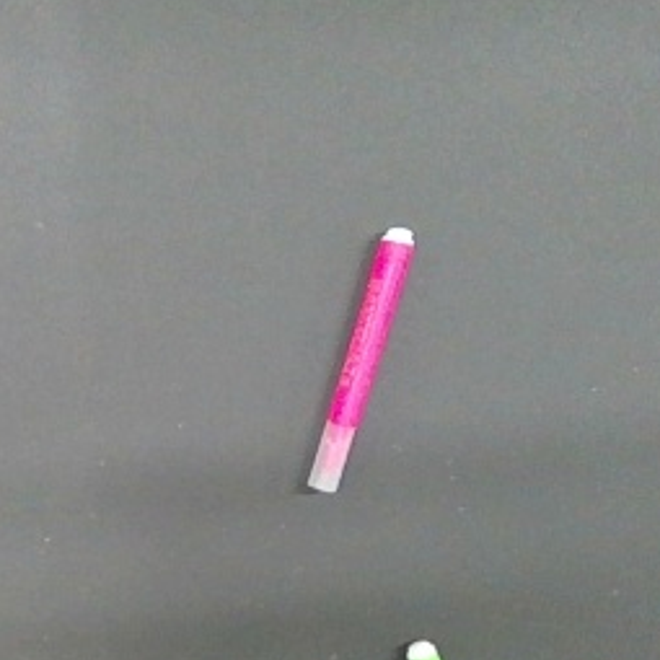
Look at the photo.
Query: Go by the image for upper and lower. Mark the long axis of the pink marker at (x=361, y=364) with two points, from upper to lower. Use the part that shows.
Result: (x=403, y=228) and (x=320, y=491)
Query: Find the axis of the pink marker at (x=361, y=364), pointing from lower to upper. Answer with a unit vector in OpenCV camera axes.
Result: [0.25, -0.97, -0.04]
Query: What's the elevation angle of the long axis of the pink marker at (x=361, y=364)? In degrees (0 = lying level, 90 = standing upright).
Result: 0 degrees
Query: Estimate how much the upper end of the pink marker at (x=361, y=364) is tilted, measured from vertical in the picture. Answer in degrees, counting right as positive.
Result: 17
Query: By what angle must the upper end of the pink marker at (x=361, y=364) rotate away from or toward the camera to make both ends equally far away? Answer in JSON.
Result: {"turn": "away", "degrees": 3}
